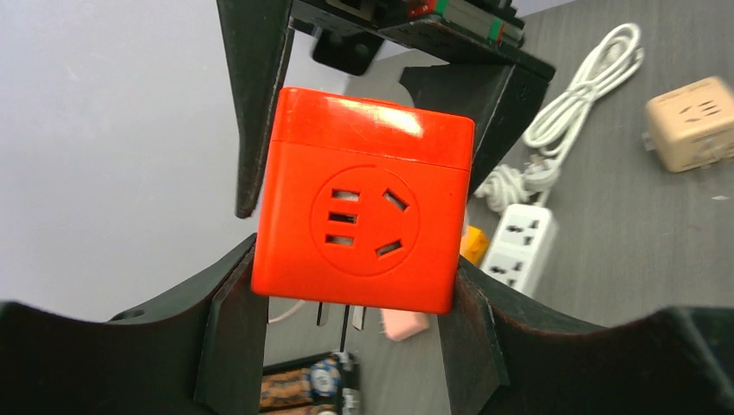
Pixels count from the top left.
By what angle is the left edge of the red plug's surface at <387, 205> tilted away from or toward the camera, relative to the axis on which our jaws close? 5° toward
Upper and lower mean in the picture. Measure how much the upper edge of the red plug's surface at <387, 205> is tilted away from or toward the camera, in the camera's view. 2° toward
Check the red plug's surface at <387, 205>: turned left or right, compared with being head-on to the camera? Right
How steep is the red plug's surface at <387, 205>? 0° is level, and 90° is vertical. 53°
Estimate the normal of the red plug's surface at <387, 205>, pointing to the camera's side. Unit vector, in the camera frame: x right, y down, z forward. x=0.09, y=0.03, z=-1.00
